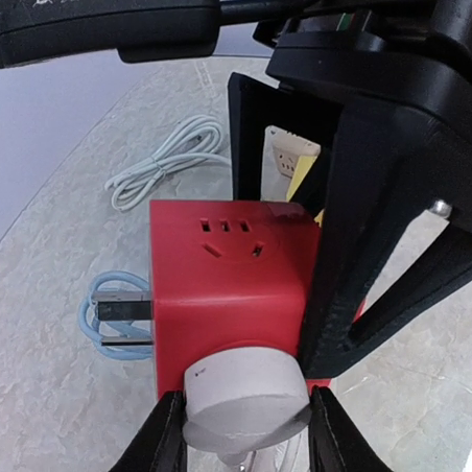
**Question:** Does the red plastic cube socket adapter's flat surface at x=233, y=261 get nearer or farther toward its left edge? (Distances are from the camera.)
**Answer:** Nearer.

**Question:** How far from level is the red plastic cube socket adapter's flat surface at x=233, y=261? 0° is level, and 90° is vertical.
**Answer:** 29 degrees.

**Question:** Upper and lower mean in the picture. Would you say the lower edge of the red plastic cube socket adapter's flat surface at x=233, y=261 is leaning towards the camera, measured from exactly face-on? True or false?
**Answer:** True.

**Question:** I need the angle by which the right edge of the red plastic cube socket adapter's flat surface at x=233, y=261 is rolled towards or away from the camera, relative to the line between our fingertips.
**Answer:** Away by 7 degrees.

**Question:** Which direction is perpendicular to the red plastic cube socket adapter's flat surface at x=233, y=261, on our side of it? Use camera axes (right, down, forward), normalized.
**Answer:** (0.10, -0.81, -0.58)

